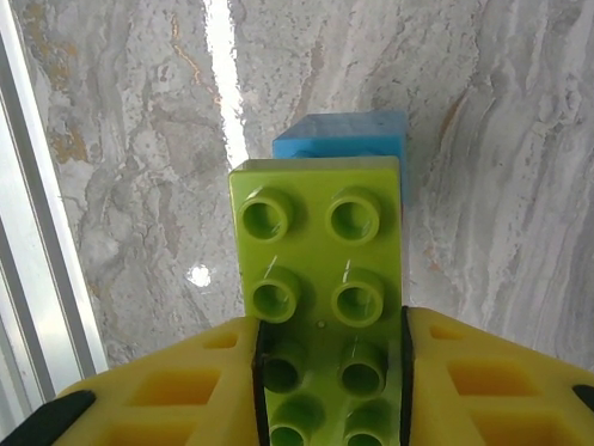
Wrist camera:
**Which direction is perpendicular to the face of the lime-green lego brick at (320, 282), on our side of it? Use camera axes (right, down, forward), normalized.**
[-0.19, 0.36, -0.92]

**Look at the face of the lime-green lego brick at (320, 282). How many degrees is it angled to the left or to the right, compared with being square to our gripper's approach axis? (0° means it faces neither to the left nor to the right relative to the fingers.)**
to the left by 7 degrees

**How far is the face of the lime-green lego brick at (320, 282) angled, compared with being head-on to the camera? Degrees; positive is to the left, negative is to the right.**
9

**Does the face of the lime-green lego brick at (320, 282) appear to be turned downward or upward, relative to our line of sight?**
downward

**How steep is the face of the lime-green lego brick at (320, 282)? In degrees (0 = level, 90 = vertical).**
3 degrees

